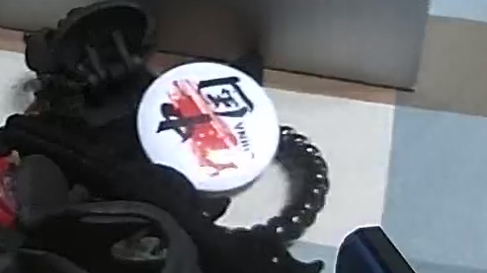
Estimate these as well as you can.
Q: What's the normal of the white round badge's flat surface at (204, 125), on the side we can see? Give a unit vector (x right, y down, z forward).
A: x=0.23, y=-0.46, z=-0.86
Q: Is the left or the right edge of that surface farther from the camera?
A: the right edge
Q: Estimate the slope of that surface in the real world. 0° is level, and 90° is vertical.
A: 23°
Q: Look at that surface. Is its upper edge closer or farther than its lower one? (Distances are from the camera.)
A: farther
